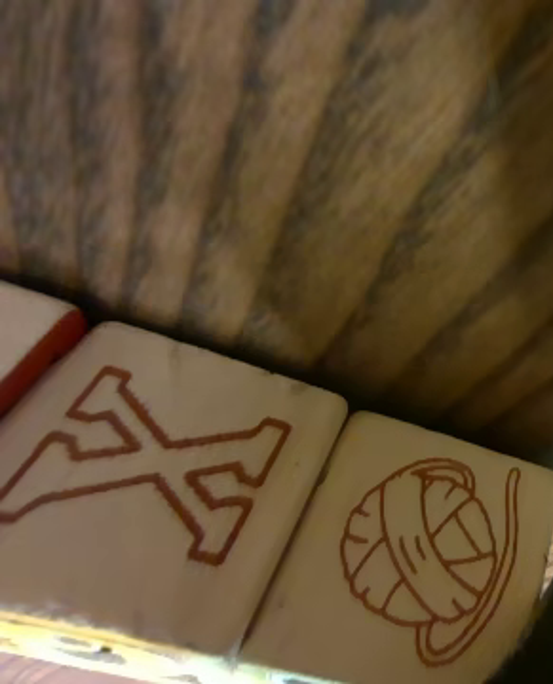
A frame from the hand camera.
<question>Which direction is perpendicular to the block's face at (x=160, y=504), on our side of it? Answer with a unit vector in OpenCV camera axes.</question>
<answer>x=-0.07, y=-0.39, z=-0.92</answer>
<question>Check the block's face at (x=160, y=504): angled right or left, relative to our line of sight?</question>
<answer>Left</answer>
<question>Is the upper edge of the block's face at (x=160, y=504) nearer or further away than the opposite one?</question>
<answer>Further away</answer>
